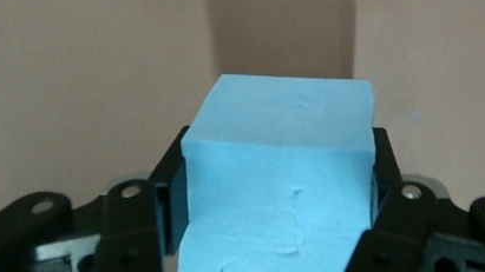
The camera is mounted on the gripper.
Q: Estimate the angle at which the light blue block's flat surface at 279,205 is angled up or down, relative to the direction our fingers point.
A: down by 1°
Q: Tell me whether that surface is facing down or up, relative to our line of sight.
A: down
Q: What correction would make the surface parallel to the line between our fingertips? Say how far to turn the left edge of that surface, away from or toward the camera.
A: turn it toward the camera by 3°
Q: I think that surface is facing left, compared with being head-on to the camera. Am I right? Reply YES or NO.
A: YES
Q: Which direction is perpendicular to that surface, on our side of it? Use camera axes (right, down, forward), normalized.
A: [-0.20, 0.39, -0.90]
